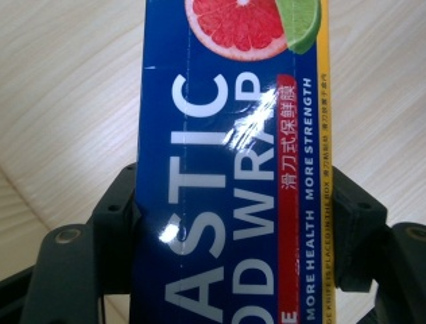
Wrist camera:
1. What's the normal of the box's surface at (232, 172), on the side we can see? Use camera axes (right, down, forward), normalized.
x=0.02, y=-0.11, z=-0.99
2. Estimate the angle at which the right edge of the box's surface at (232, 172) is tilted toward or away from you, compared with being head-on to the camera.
away by 5 degrees
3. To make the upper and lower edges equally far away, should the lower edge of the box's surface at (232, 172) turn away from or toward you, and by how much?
turn it away from me by 5 degrees
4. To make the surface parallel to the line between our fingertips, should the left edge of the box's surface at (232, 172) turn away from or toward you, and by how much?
turn it toward me by 2 degrees
